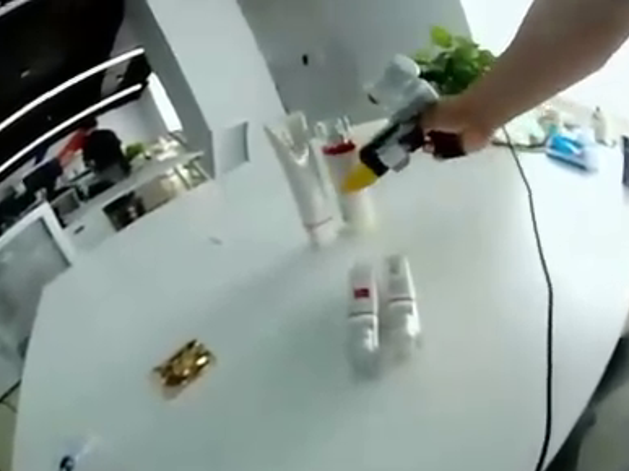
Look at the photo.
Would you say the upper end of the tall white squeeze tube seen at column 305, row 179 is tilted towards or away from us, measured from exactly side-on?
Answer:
towards
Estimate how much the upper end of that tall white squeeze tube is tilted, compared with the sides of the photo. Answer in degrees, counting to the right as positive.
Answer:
-20
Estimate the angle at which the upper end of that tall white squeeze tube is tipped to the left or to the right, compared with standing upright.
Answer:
left by 1 degree
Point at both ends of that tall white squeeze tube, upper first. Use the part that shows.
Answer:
column 281, row 116 and column 327, row 244
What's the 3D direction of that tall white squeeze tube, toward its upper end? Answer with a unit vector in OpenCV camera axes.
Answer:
[-0.27, -0.87, -0.41]
